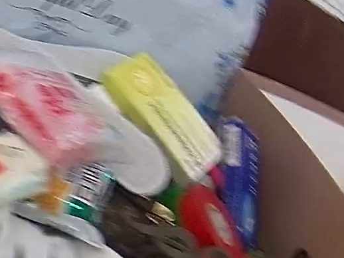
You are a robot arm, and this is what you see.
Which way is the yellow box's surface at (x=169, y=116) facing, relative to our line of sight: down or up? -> up
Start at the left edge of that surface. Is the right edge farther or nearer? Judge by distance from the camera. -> farther
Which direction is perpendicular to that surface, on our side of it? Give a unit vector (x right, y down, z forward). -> [0.52, -0.53, -0.67]
